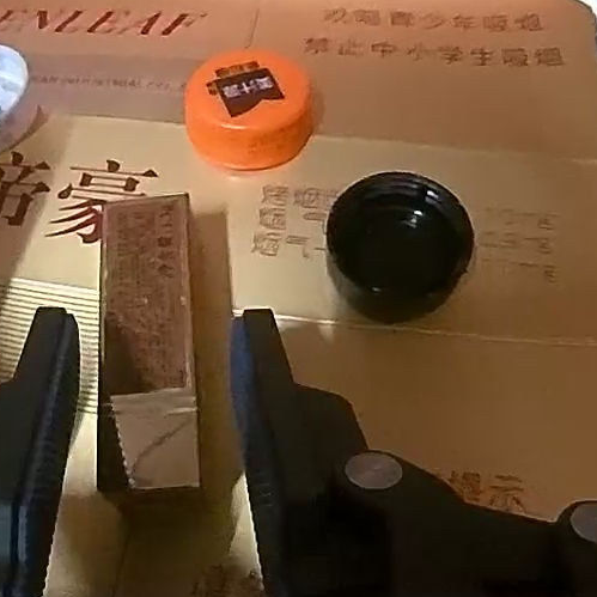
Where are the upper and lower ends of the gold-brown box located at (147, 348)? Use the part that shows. (143, 194) and (151, 501)
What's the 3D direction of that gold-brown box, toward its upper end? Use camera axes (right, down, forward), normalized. (-0.14, -0.88, 0.46)
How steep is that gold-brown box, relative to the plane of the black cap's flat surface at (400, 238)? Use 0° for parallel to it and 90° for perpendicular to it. 6°
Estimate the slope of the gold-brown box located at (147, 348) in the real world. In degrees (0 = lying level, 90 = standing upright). 2°
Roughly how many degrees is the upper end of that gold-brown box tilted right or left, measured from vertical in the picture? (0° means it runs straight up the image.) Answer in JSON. {"direction": "left", "degrees": 2}
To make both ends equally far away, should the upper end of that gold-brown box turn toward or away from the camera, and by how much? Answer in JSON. {"turn": "toward", "degrees": 26}
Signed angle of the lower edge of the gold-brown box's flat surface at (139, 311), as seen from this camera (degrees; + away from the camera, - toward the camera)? -25
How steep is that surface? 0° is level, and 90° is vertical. 5°
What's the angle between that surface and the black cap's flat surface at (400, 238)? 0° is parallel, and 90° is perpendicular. 8°
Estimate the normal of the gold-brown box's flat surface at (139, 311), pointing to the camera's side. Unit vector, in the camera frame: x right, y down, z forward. (0.05, -0.43, -0.90)
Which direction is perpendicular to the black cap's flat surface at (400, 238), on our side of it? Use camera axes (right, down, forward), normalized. (-0.07, -0.36, -0.93)
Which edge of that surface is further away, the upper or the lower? the upper edge
